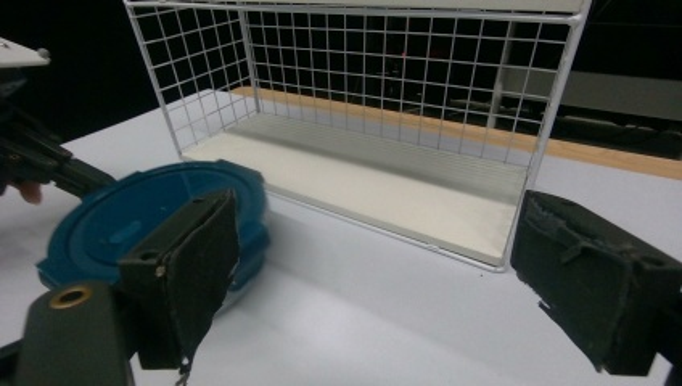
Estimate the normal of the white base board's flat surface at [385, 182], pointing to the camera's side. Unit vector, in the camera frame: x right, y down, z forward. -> [-0.04, -0.82, -0.58]
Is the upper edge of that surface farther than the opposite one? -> yes
